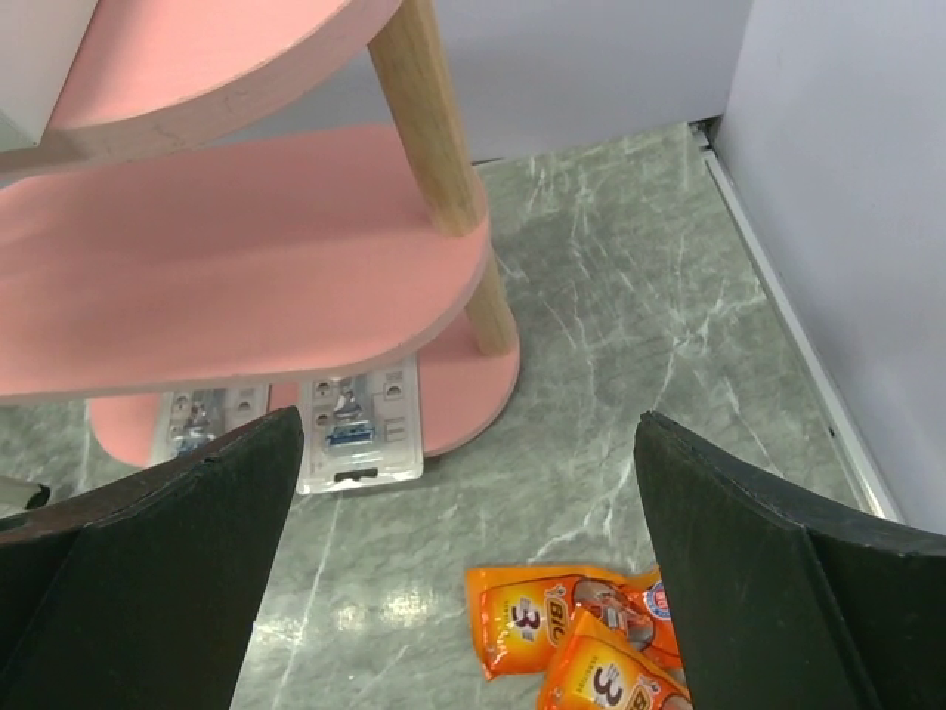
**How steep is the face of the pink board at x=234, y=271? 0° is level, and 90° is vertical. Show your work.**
Normal (right, down, forward): (-0.17, -0.43, -0.89)
Up: (-0.17, -0.43, -0.89)
Result: 0°.

